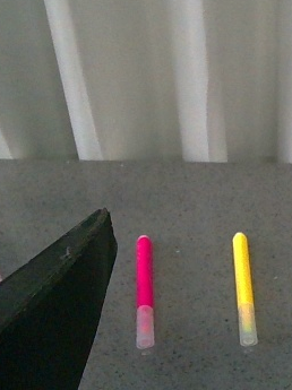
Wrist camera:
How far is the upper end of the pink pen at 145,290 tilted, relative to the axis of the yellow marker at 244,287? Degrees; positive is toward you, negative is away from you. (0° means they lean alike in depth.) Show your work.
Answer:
Ends: upper 144,235; lower 145,348
Axis, lower to upper (right, down, forward): [-0.02, -0.64, 0.77]
Other ends: upper 238,233; lower 249,345
Other axis, lower to upper: [0.09, -0.65, 0.75]
Result: -1
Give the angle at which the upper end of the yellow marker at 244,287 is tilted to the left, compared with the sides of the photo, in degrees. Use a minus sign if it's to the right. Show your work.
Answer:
Ends: upper 238,233; lower 249,345
Result: 6
